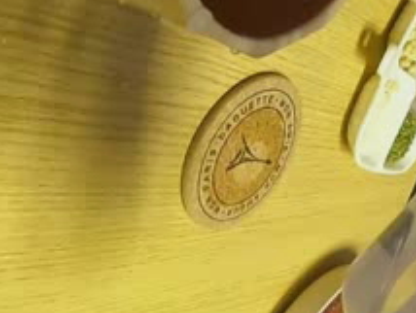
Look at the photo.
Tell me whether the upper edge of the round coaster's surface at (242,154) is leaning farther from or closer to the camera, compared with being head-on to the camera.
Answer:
Closer to the camera.
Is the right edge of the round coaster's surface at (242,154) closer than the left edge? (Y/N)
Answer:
N
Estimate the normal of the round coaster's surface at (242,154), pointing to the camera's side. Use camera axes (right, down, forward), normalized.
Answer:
(0.73, 0.32, -0.60)
